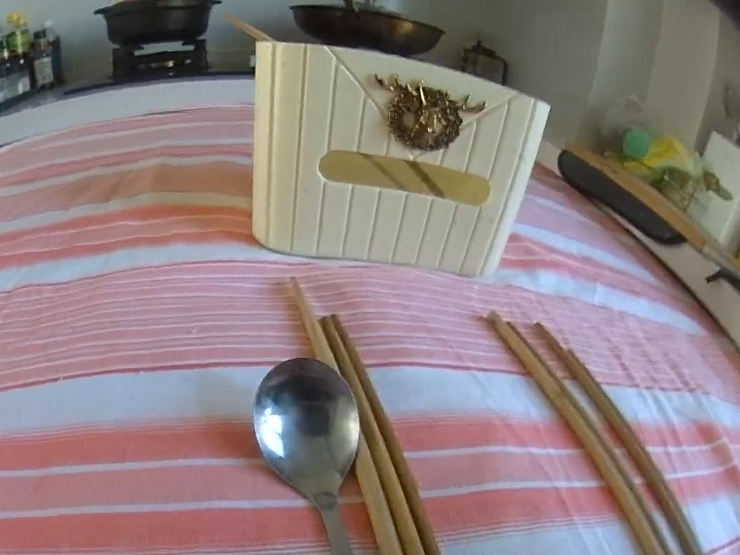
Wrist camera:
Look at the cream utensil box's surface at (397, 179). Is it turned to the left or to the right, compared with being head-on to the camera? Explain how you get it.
Normal (right, down, forward): [0.16, 0.52, -0.84]
Result: to the right
